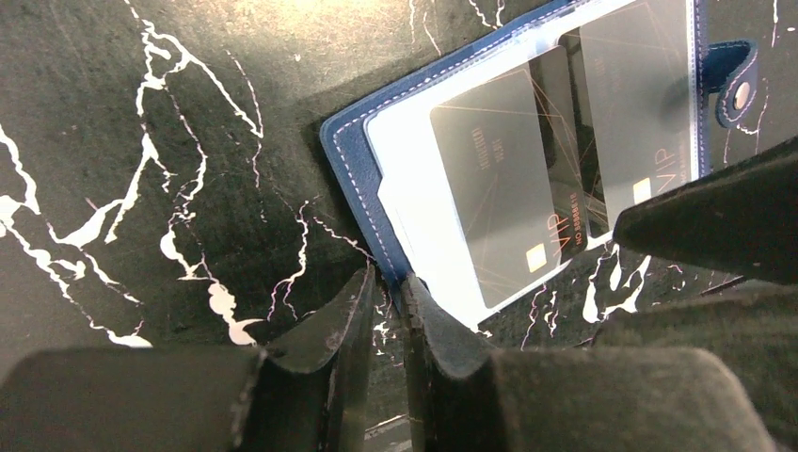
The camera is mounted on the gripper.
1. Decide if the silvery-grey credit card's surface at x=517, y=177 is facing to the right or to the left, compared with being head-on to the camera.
Right
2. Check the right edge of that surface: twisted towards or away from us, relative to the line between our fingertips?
Away
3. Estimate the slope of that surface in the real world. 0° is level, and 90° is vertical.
6 deg
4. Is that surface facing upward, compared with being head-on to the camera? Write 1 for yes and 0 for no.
0
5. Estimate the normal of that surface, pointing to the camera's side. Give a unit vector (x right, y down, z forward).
[0.41, 0.33, -0.85]
